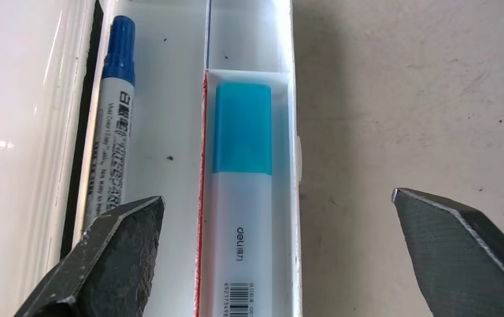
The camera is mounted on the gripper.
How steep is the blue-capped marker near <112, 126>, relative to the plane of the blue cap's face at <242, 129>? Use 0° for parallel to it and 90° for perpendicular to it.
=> 1 degree
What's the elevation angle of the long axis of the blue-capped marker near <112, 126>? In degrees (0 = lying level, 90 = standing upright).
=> 0 degrees
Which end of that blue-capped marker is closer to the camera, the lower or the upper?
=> lower
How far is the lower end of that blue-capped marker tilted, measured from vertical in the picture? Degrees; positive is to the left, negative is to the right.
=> 6
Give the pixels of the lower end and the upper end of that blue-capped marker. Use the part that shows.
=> <101, 228> and <125, 16>
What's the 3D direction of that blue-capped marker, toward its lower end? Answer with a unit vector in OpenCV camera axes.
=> (0.01, 0.94, -0.34)
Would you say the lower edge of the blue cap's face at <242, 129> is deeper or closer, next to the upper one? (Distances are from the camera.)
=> closer
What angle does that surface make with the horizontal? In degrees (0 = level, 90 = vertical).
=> 3 degrees
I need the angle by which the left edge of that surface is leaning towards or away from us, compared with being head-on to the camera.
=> 1 degree towards
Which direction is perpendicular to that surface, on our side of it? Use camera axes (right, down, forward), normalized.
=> (0.04, -0.36, -0.93)
